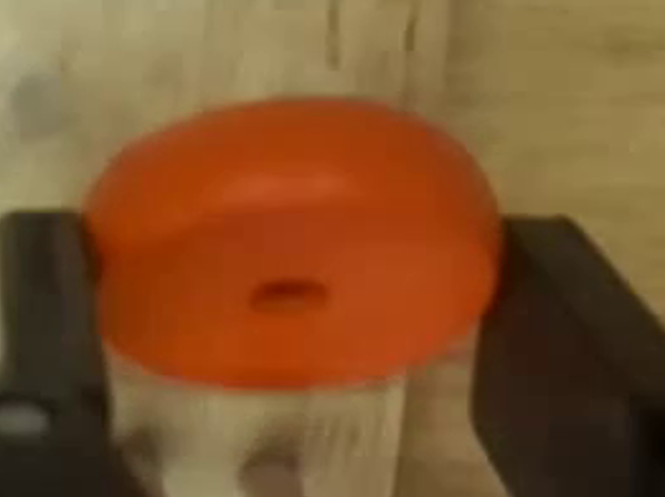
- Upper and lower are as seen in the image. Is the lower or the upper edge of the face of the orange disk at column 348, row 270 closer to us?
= upper
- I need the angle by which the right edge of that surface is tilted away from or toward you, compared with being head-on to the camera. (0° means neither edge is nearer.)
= away by 10 degrees
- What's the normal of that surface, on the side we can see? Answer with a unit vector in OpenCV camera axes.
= (0.12, 0.69, -0.71)
